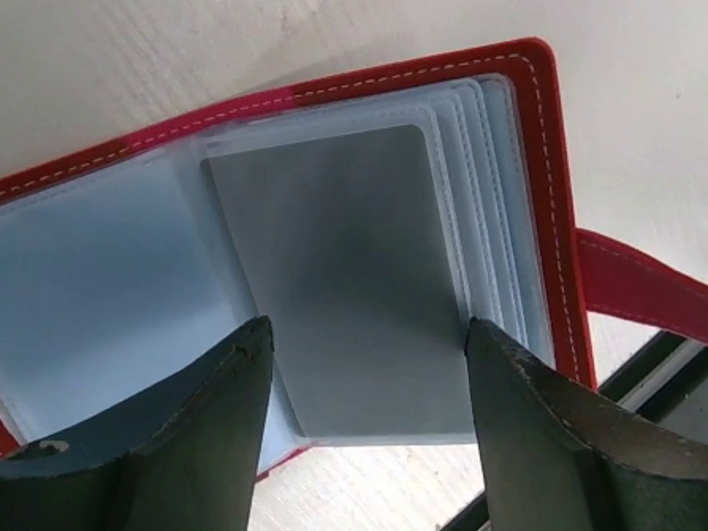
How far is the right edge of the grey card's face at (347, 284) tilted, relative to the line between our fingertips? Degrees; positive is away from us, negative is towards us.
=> -13
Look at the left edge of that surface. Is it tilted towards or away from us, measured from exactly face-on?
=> Away.
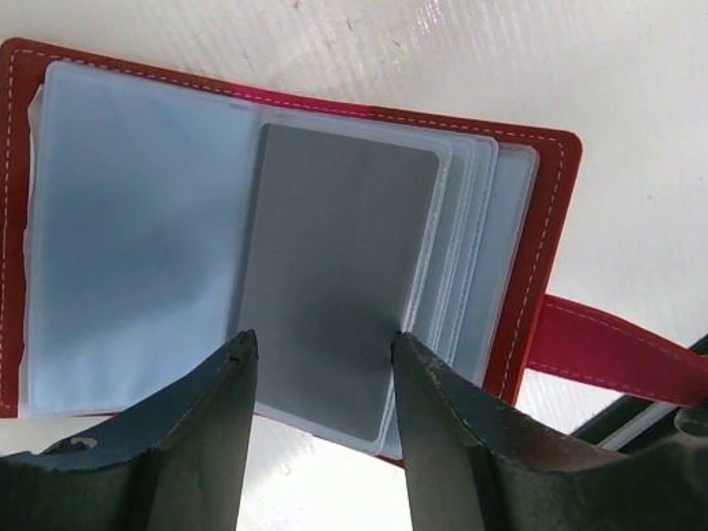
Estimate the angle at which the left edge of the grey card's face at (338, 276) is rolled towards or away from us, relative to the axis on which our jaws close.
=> 25° away.
